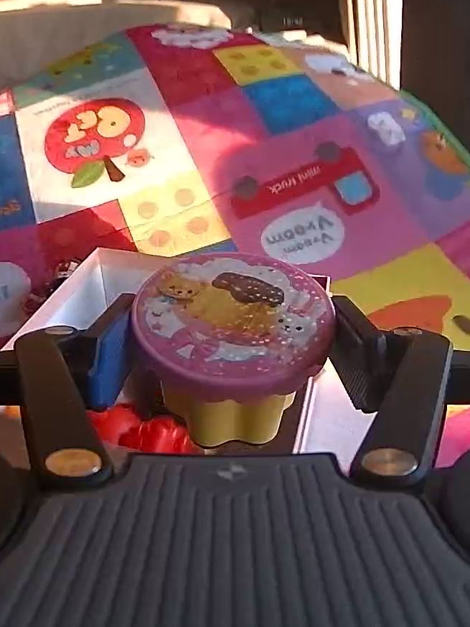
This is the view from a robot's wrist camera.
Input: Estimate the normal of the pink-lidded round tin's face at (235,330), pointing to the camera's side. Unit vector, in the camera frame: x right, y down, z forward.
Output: (0.00, -0.67, -0.74)
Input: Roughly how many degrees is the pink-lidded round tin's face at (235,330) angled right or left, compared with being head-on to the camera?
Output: 0°
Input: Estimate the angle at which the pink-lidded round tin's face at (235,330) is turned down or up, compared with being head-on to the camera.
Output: 41° up
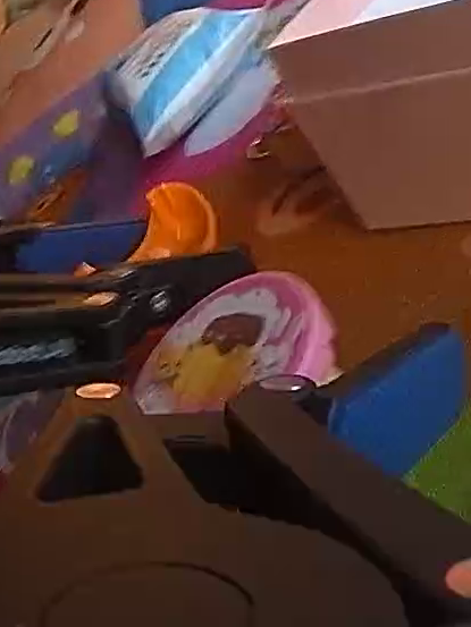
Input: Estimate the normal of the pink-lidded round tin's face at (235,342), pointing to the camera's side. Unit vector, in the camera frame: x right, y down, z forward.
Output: (-0.59, -0.64, -0.49)
